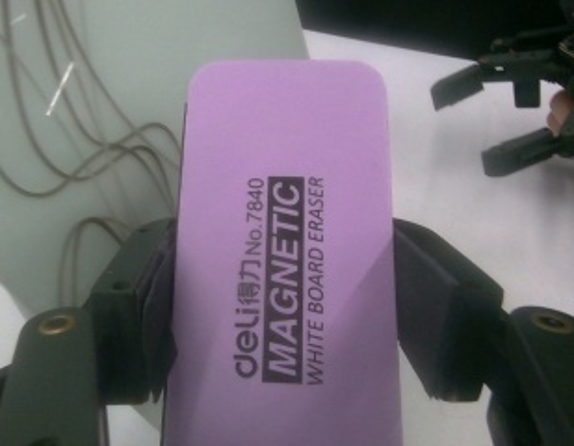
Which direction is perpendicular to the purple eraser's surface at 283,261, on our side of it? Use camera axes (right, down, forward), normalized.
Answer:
x=0.10, y=-0.17, z=-0.98
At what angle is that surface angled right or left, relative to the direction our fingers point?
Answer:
Left by 1 degree.
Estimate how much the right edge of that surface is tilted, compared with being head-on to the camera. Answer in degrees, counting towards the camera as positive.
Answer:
-5
